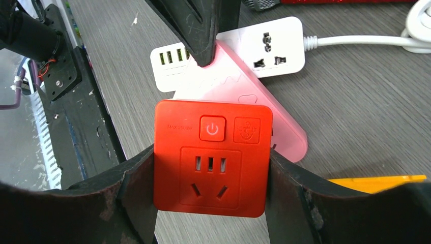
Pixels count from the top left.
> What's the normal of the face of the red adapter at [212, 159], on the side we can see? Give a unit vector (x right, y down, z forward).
x=-0.04, y=0.05, z=-1.00
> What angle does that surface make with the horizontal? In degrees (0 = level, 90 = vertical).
25°
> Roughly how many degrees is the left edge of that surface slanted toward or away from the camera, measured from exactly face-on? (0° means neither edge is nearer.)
Away from the camera by 3°
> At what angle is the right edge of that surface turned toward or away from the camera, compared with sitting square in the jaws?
Toward the camera by 2°
